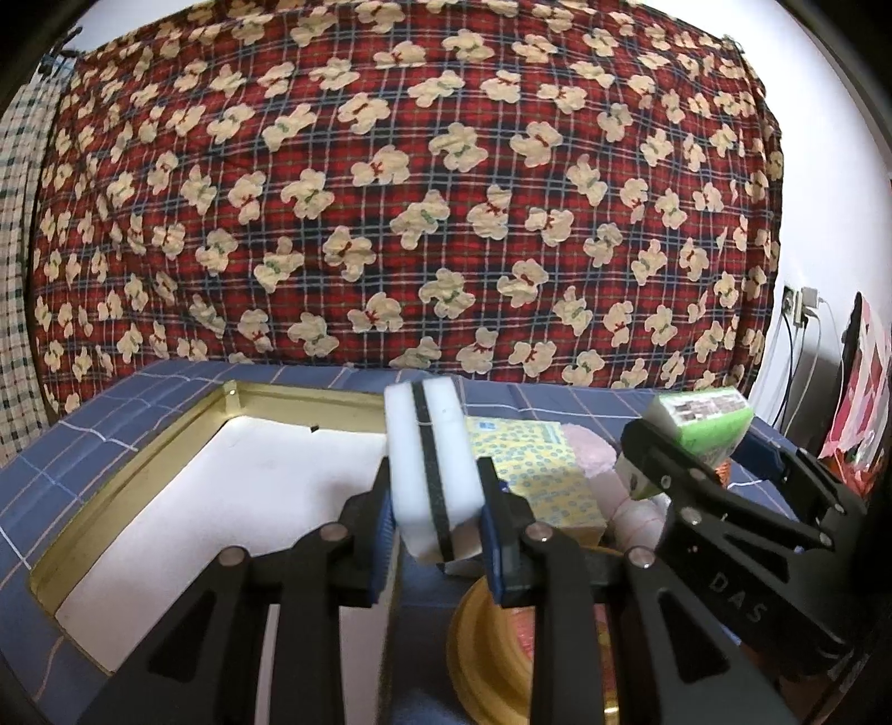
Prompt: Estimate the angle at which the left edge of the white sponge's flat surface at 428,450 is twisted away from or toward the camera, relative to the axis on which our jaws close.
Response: Away from the camera by 5°.

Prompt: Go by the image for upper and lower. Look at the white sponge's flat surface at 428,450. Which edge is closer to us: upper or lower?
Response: The lower edge.

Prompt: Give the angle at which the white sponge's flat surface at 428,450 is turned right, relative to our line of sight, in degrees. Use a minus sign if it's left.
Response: -6

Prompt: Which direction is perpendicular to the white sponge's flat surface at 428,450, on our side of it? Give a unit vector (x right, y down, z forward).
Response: (-0.05, -0.76, -0.65)

